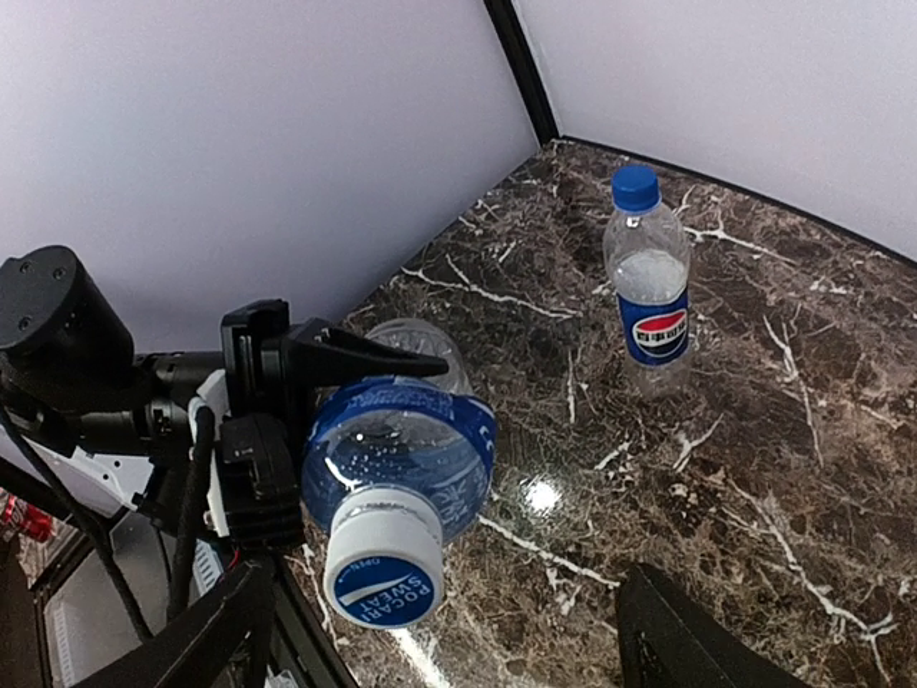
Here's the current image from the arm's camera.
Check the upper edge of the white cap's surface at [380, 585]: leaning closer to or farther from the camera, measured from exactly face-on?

closer to the camera

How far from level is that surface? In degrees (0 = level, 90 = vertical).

59°

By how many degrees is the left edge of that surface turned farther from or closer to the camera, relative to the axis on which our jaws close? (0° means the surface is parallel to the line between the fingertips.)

closer to the camera by 6°

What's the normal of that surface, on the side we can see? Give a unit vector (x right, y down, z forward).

x=0.12, y=0.23, z=-0.97

